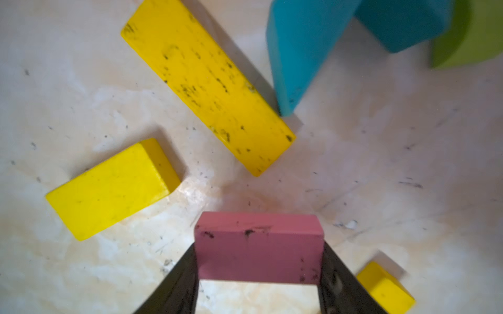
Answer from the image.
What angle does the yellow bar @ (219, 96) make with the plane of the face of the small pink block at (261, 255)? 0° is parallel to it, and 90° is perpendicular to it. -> 2 degrees
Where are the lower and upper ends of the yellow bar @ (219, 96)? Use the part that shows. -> (275, 160) and (139, 6)
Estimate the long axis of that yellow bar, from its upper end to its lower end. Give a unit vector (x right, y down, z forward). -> [0.69, 0.71, 0.17]
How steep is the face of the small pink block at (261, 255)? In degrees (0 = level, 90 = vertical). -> 4 degrees
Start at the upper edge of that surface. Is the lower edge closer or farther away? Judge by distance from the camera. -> Farther away
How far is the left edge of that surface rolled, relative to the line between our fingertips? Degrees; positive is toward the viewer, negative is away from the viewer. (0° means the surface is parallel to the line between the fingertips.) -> -1
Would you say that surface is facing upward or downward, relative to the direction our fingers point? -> Up
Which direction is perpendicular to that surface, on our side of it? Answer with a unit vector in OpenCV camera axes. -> [-0.03, 0.20, -0.98]
